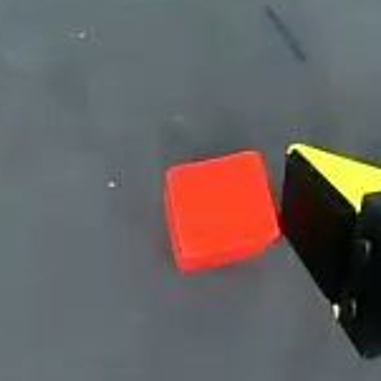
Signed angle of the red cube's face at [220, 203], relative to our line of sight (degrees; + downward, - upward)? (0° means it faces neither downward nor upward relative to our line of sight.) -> -15
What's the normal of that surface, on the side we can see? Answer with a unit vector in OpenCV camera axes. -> (0.08, -0.28, -0.96)
